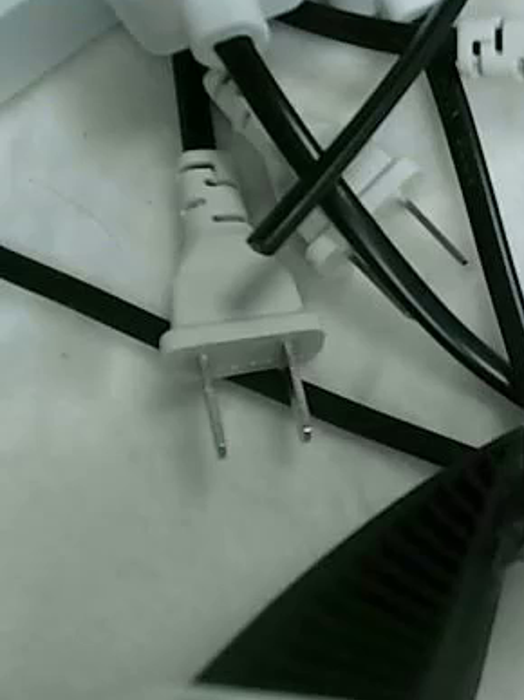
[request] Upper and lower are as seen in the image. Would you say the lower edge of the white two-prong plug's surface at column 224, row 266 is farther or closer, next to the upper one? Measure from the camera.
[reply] Closer.
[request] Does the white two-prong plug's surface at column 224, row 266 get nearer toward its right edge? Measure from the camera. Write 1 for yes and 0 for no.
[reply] 1
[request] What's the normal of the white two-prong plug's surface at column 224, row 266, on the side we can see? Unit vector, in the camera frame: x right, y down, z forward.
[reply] x=-0.14, y=-0.40, z=-0.91
